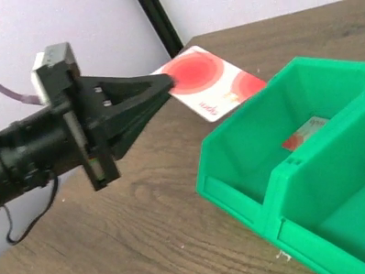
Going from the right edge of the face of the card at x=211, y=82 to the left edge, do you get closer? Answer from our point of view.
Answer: no
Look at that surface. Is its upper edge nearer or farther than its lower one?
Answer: farther
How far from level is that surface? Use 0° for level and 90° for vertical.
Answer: 23 deg
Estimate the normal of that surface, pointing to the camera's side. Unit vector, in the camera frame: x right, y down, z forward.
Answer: [-0.14, -0.67, -0.73]
